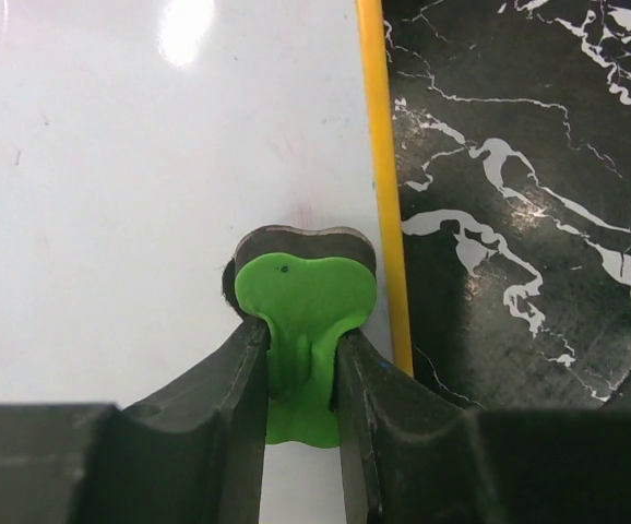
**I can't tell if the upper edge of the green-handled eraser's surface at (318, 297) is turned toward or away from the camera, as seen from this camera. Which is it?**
toward

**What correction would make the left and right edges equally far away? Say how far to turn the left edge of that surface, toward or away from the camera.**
0°

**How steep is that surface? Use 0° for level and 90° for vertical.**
38°

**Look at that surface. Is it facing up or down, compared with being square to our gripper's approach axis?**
up

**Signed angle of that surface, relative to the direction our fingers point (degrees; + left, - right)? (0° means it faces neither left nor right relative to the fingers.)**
2

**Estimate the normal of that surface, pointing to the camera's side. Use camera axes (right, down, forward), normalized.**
[-0.01, 0.30, -0.95]

